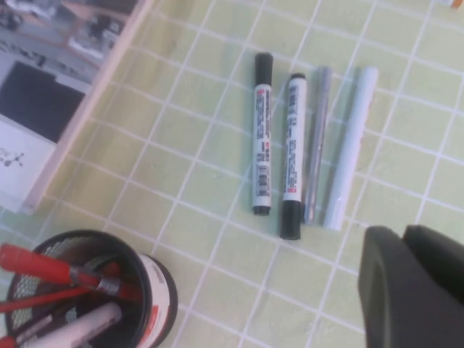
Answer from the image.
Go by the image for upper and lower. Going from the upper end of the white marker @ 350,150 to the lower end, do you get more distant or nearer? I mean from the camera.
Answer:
Nearer
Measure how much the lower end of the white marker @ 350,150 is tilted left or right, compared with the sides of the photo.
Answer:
14° left
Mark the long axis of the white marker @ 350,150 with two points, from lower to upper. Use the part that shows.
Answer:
331,228 and 370,67
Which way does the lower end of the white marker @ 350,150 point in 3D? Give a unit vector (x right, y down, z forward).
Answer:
x=-0.27, y=0.95, z=-0.18
